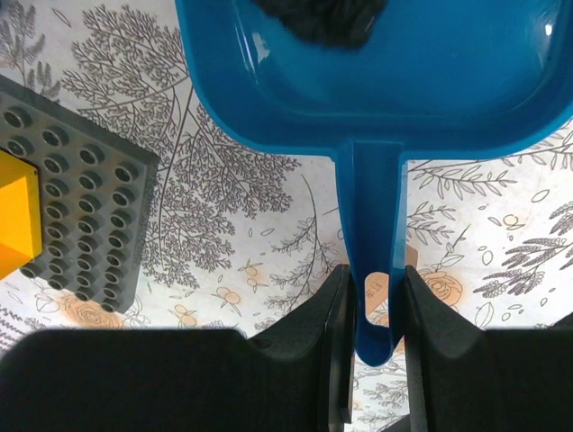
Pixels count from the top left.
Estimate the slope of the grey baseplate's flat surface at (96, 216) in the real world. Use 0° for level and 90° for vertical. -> 1°
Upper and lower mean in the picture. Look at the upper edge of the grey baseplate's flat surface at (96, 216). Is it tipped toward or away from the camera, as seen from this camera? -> toward
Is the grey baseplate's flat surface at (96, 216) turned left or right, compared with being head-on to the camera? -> left
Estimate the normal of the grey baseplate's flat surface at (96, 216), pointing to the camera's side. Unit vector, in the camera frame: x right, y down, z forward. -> [-0.33, 0.58, -0.74]
